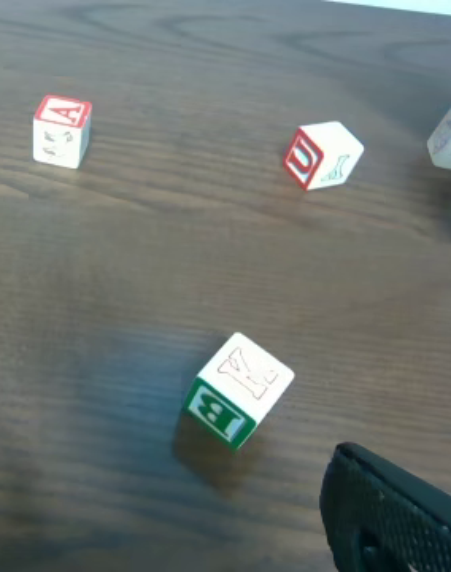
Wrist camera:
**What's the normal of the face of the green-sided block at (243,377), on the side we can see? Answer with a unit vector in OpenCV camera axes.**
x=0.28, y=-0.61, z=-0.75

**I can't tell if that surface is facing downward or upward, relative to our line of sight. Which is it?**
up

